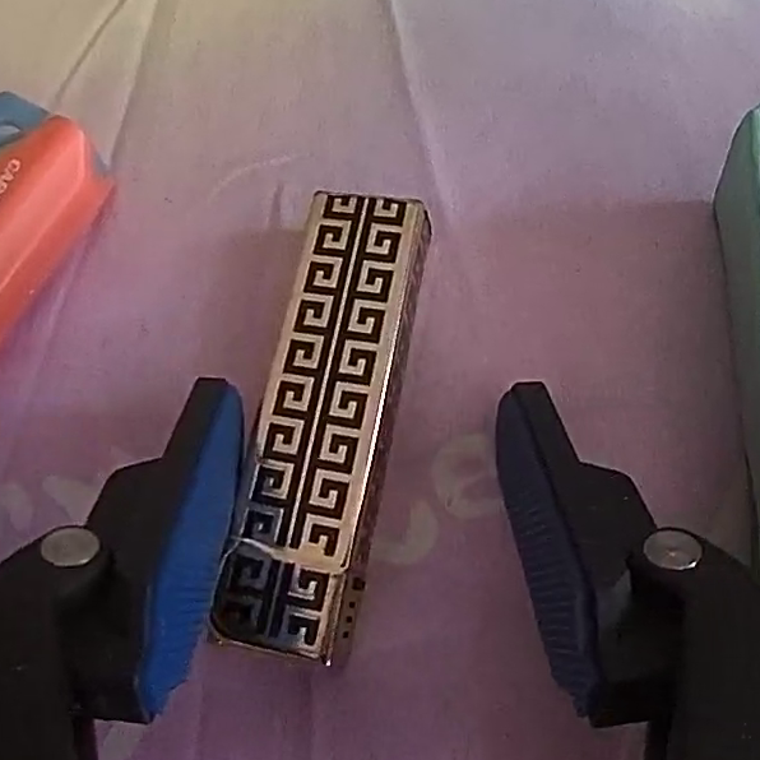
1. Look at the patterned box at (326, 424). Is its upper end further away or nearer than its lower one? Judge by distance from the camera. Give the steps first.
Ends: upper (374, 190); lower (278, 655)
Axis, lower to upper (right, down, forward): (0.17, -0.94, 0.29)
Result: further away
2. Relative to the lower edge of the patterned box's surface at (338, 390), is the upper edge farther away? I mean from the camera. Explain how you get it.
Normal (right, down, forward): (-0.10, -0.32, -0.94)
Result: yes
